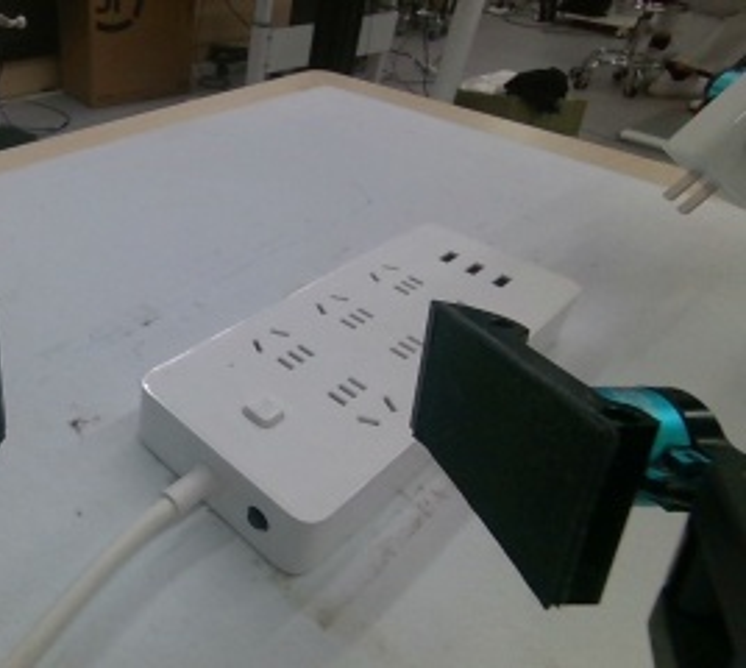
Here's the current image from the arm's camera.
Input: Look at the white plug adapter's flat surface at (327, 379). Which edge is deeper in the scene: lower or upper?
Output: The upper edge.
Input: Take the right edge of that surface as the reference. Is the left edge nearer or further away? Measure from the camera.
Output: Nearer.
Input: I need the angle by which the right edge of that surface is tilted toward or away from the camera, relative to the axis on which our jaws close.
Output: Away from the camera by 2 deg.
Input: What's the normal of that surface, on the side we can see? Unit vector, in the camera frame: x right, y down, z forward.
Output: [0.24, -0.78, -0.58]
